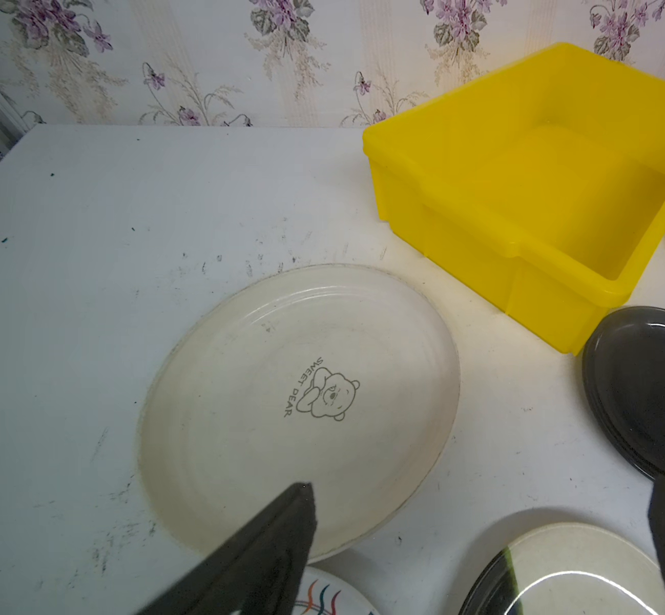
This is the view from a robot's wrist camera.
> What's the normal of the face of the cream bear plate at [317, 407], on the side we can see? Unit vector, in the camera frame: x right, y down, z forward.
x=-0.22, y=-0.56, z=-0.80
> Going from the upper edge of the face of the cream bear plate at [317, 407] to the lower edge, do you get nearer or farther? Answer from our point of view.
Nearer.
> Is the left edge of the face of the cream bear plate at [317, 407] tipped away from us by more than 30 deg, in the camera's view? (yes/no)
No.
